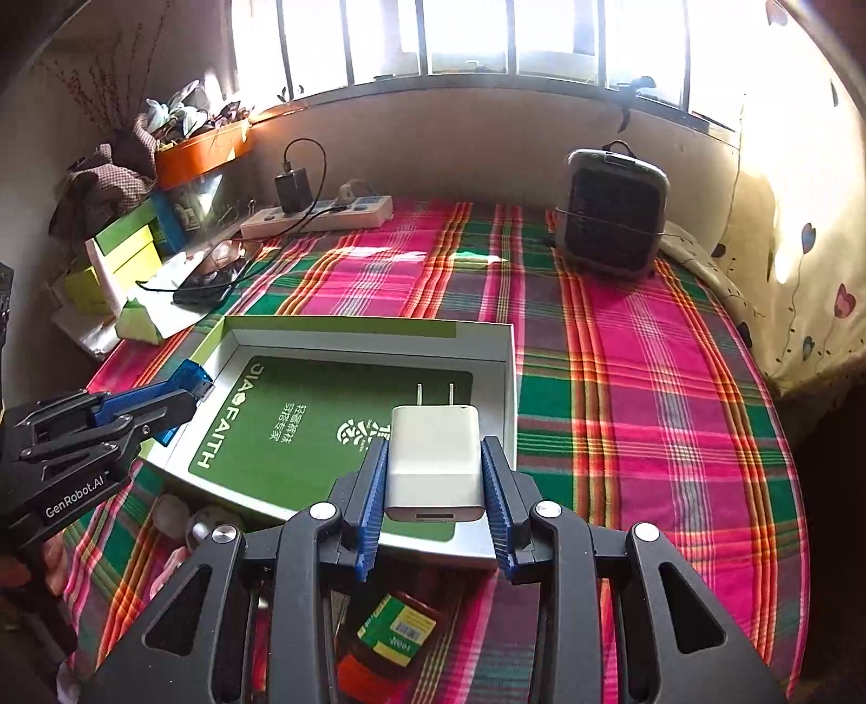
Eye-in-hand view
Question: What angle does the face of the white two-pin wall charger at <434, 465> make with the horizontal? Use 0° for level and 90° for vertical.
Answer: 3 degrees

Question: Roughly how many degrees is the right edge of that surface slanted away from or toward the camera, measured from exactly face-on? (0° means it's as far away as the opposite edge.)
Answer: 2 degrees toward

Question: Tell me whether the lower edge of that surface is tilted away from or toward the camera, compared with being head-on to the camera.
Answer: toward

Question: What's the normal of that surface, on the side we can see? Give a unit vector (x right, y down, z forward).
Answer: (-0.03, -0.68, -0.73)

